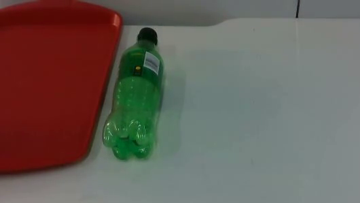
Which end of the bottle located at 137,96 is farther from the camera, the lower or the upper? Upper
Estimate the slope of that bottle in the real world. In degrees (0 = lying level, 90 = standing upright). 8 degrees
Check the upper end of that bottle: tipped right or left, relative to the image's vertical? Right
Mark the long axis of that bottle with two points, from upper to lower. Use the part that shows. 149,28 and 126,160
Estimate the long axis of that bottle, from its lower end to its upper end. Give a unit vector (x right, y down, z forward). [0.08, -0.74, 0.66]
